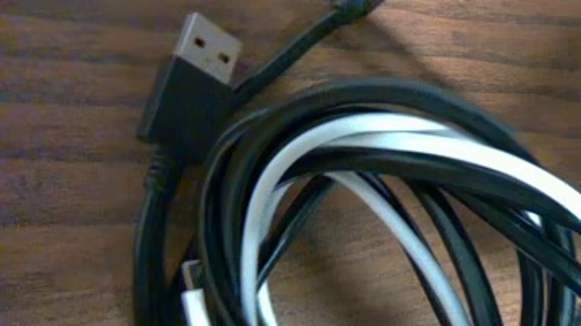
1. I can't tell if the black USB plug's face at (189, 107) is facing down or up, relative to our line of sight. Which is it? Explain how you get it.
Normal (right, down, forward): (0.28, -0.12, -0.95)
Result: up
